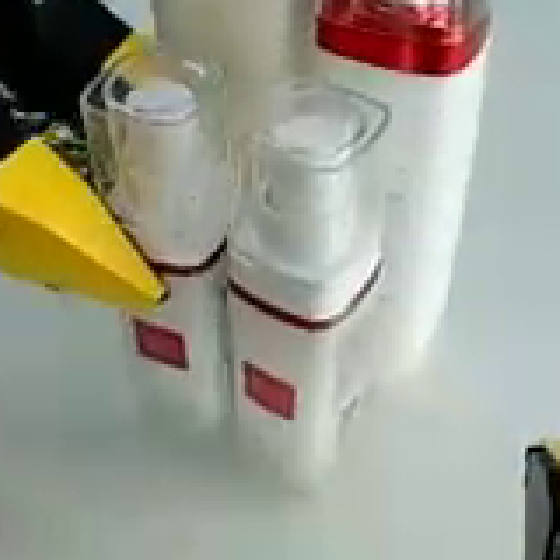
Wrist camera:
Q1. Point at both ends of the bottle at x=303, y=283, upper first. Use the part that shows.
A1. x=317, y=82 and x=281, y=483

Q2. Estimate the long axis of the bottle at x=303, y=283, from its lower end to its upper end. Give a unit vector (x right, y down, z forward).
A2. (0.05, -0.79, -0.62)

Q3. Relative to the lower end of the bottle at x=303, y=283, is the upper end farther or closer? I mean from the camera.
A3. closer

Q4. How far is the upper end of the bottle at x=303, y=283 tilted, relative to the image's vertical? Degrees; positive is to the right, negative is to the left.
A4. 5

